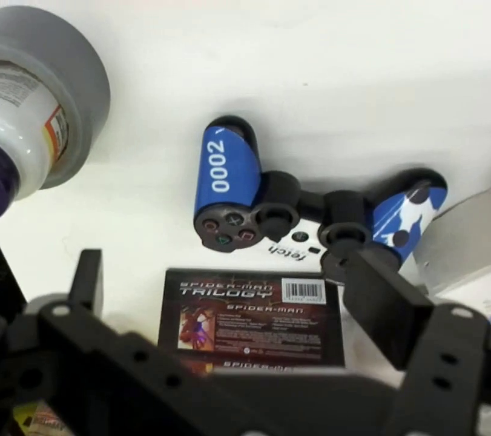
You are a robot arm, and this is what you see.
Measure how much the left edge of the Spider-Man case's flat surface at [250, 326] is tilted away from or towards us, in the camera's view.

away from us by 4 degrees

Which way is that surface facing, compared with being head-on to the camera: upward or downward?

upward

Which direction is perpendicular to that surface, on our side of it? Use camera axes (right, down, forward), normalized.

x=-0.09, y=-0.57, z=-0.81

